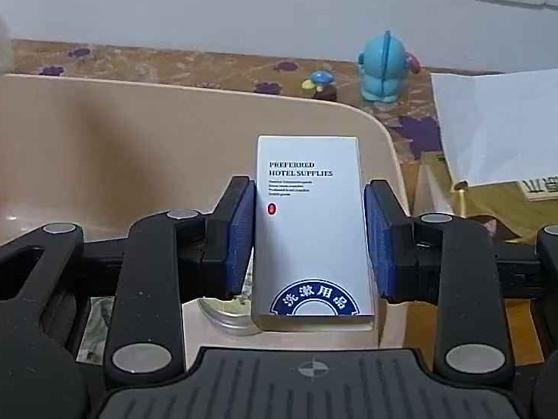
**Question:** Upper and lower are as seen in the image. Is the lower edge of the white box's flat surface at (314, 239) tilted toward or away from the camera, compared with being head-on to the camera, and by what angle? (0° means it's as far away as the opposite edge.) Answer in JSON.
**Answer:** {"direction": "toward", "degrees": 26}

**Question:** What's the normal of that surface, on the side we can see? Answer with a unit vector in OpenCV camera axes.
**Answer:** [-0.02, -0.49, -0.87]

